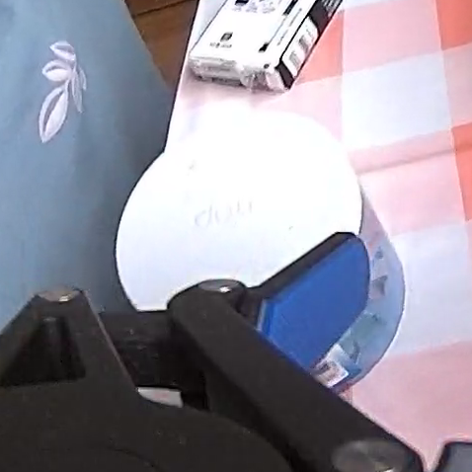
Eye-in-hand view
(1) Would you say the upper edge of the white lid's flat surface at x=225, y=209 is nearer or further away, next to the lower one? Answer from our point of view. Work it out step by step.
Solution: Normal (right, down, forward): x=-0.41, y=-0.54, z=-0.74
Result: Further away.
